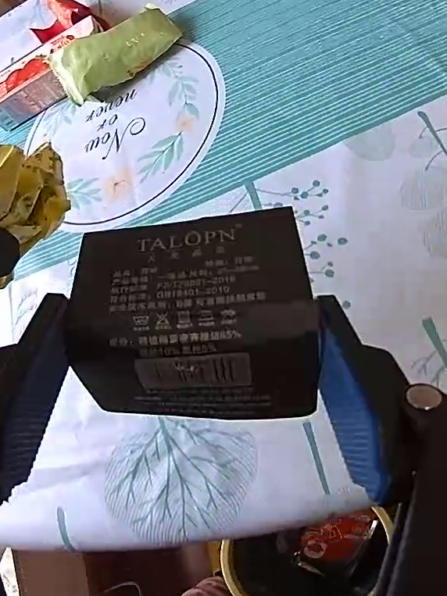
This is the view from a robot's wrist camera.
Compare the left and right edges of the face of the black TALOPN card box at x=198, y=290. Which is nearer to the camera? right
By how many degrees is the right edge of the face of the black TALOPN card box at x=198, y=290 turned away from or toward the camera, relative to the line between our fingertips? toward by 10 degrees
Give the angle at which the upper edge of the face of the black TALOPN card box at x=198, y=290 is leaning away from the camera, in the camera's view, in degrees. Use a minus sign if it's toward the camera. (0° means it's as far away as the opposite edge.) 34
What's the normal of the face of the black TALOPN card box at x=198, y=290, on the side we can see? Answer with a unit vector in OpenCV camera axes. x=-0.12, y=-0.53, z=-0.84
